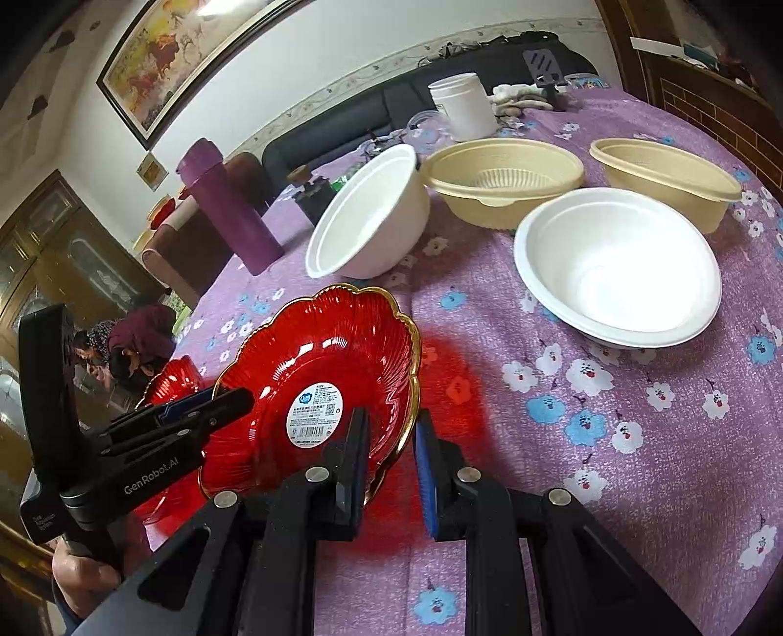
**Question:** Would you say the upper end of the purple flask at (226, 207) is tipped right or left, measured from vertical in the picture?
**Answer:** Left

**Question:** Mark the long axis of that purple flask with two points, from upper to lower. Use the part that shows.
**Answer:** (187, 147) and (268, 267)

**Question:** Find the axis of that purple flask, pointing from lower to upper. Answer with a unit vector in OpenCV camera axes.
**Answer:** x=-0.39, y=-0.70, z=-0.59

